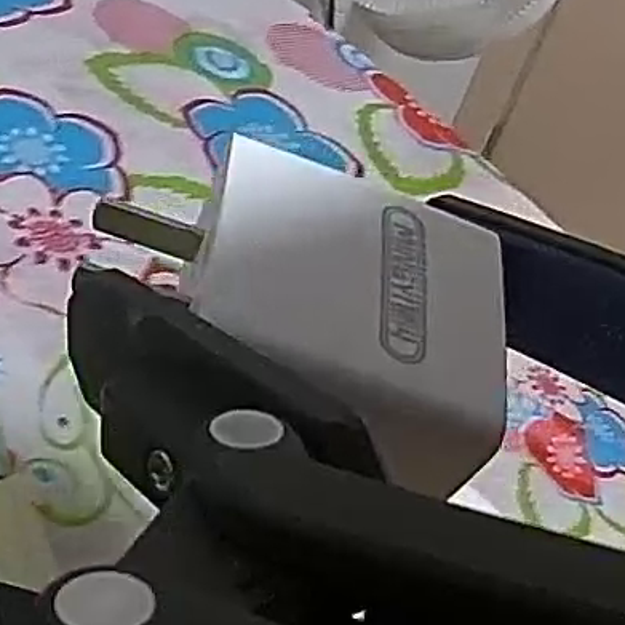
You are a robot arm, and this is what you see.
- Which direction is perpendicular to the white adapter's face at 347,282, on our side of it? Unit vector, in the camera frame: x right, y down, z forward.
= (0.36, -0.58, -0.74)
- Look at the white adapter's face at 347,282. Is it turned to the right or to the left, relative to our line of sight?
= right
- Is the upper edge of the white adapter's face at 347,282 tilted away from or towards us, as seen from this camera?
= away
